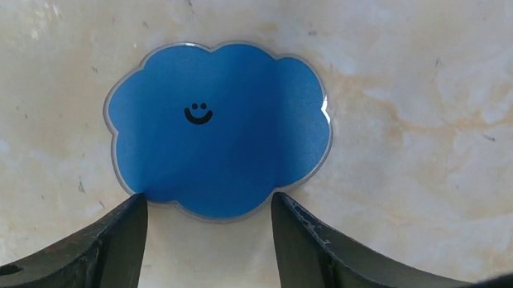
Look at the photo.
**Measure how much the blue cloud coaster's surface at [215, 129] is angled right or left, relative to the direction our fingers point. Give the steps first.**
Normal (right, down, forward): (0.07, 0.27, -0.96)
Fingers: (-0.07, -0.75, 0.66)
Result: 3° left.

